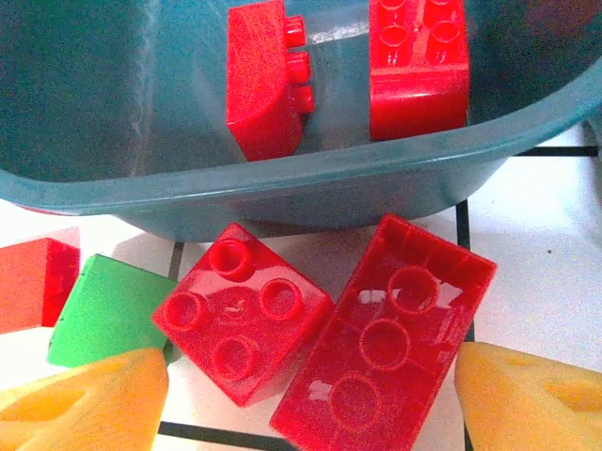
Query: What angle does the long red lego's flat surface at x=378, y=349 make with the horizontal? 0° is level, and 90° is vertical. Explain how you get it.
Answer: Normal (right, down, forward): x=-0.14, y=-0.34, z=-0.93
Up: x=-0.15, y=-0.31, z=-0.94
Result: 2 deg.
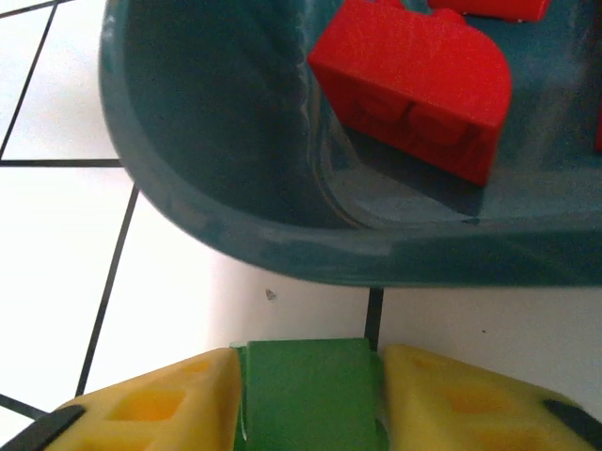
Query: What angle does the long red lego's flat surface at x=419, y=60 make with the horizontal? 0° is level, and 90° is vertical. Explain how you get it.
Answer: Normal (right, down, forward): x=-0.36, y=-0.24, z=-0.90
Up: x=-0.37, y=-0.26, z=-0.89
Result: 2 deg.
